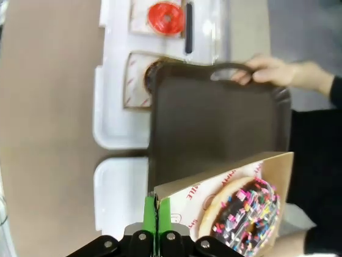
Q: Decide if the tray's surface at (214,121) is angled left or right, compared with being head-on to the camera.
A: Right.
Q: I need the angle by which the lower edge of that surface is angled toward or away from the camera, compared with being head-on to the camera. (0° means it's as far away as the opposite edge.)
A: Away from the camera by 3°.
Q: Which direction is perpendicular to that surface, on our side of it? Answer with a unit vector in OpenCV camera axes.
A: [0.39, 0.06, -0.92]
